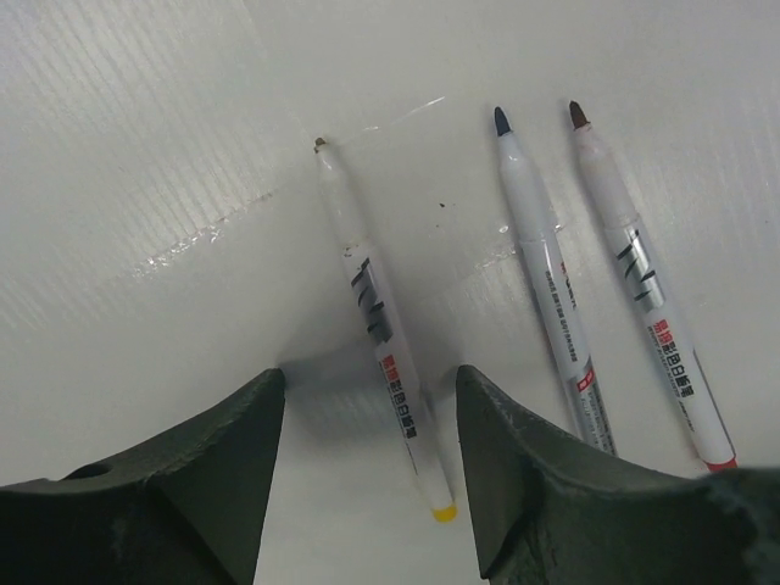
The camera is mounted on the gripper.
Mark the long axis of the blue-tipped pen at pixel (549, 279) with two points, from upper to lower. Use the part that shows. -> (496, 107) and (602, 457)
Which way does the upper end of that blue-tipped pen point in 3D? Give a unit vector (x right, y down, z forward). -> x=-0.37, y=-0.89, z=-0.28
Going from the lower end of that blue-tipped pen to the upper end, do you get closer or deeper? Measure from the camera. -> closer
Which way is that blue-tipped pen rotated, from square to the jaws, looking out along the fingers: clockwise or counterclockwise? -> counterclockwise
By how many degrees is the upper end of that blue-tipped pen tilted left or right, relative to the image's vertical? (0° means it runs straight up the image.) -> left by 17 deg
